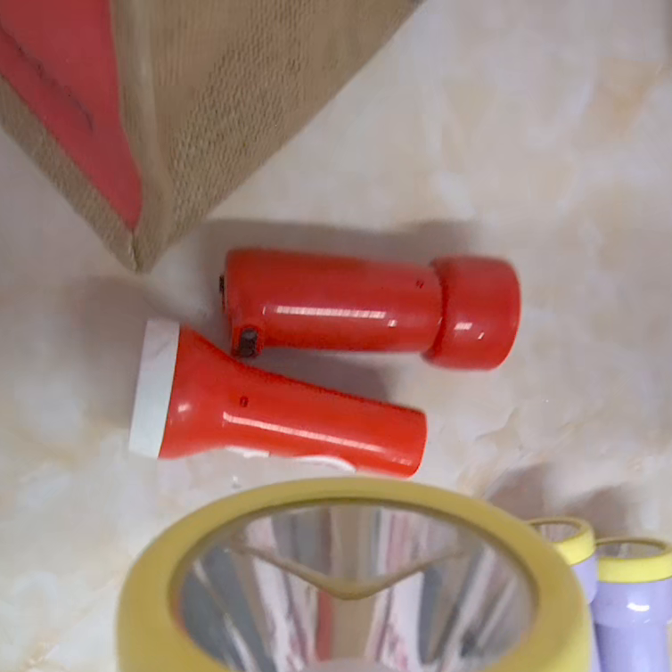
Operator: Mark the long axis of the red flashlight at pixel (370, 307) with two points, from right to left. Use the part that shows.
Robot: (519, 318) and (223, 297)
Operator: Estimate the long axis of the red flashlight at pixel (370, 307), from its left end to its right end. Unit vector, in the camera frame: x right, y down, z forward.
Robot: [0.97, 0.05, 0.23]
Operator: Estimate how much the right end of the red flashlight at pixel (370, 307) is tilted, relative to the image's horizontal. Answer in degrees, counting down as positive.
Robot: 4
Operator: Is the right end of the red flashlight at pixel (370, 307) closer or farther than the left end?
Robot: farther
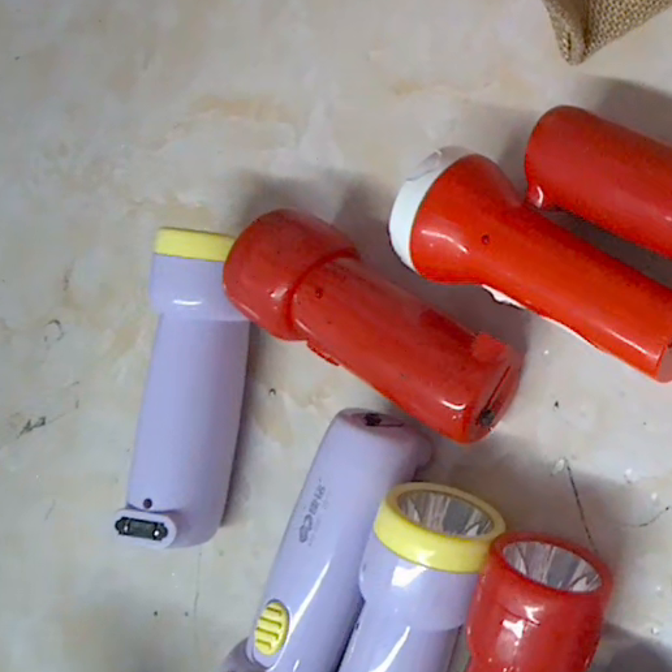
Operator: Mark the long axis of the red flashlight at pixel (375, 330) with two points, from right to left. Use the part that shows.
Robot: (502, 413) and (237, 238)
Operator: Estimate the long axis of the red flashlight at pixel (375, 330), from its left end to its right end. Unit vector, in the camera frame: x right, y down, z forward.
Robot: [0.68, 0.47, -0.56]
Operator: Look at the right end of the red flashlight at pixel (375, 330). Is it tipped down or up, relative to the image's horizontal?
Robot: down
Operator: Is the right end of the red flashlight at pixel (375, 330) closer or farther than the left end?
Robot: closer
